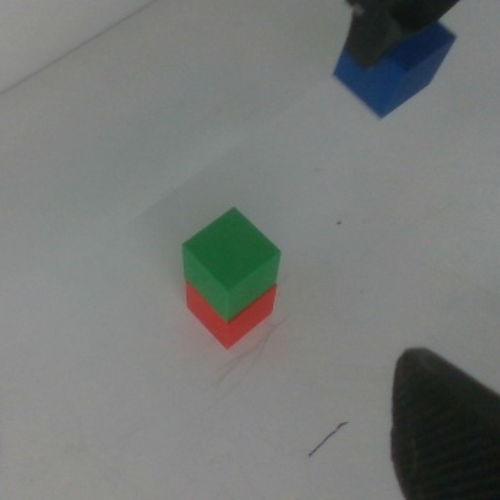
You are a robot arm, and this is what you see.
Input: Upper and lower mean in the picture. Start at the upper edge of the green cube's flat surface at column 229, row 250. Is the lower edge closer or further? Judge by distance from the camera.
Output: closer
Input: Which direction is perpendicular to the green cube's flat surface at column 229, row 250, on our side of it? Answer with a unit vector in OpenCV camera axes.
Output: x=0.06, y=-0.42, z=-0.90
